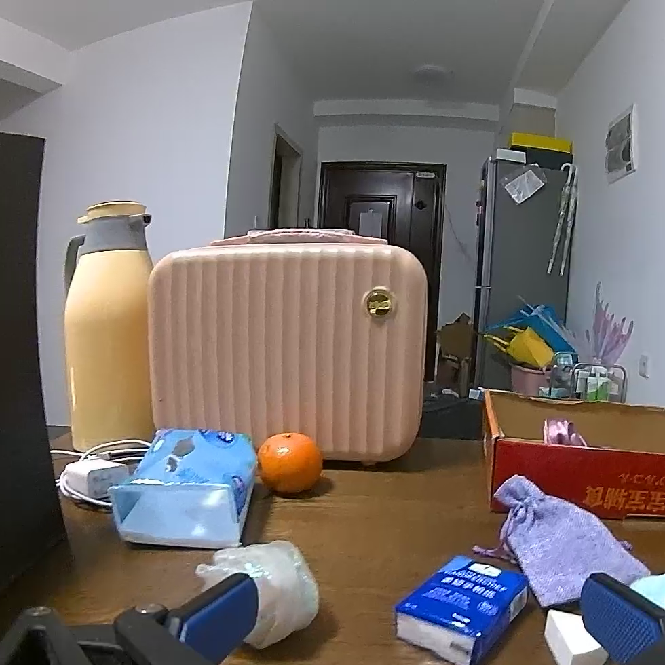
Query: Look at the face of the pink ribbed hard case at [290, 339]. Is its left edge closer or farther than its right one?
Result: Farther.
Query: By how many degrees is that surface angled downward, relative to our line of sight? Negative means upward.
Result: 6
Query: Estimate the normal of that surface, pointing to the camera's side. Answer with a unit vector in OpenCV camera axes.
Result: [-0.13, 0.09, -0.99]
